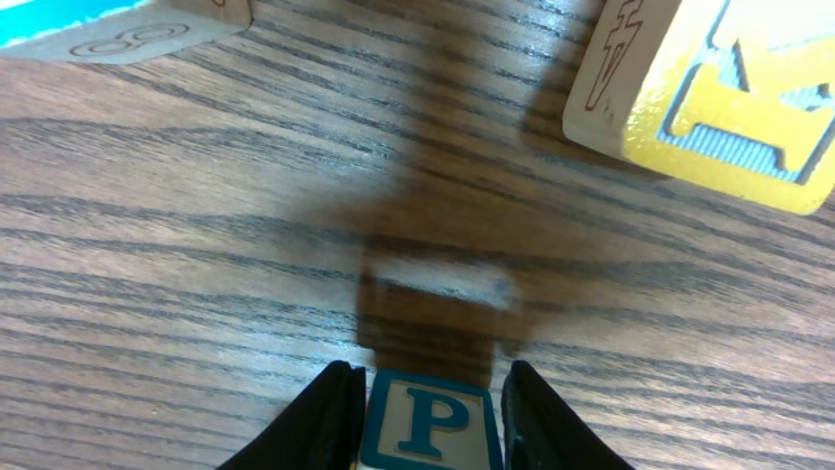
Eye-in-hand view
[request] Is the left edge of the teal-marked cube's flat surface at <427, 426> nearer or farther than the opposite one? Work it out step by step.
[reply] Normal (right, down, forward): (0.17, -0.93, -0.32)
Result: Nearer
